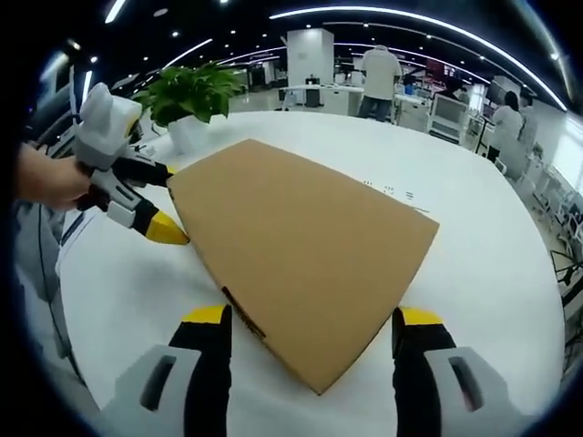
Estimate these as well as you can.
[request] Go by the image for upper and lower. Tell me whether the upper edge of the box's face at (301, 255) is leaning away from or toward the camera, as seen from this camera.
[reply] Away.
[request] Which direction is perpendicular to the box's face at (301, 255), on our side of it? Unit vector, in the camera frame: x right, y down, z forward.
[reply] x=-0.10, y=-0.72, z=-0.69
